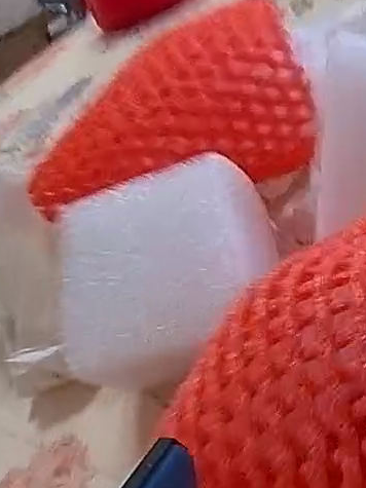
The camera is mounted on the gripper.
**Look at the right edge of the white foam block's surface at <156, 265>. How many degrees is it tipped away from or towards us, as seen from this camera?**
31° towards us

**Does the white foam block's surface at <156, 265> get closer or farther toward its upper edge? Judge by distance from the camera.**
farther

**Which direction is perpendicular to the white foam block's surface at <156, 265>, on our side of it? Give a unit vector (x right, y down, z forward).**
(-0.47, -0.26, -0.84)

